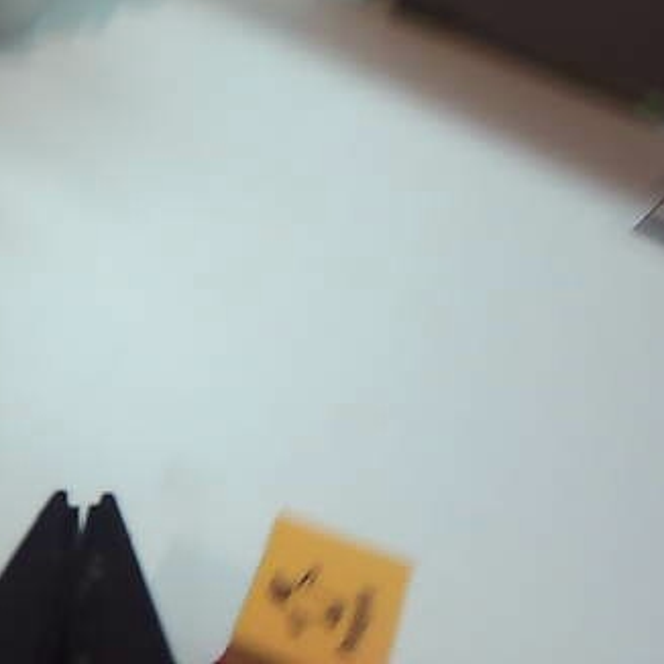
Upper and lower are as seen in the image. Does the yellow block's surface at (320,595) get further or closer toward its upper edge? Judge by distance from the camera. Further
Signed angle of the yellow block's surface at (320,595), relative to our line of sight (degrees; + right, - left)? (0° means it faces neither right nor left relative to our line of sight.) 8
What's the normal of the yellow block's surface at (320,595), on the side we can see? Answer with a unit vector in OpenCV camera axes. [0.12, -0.72, -0.68]
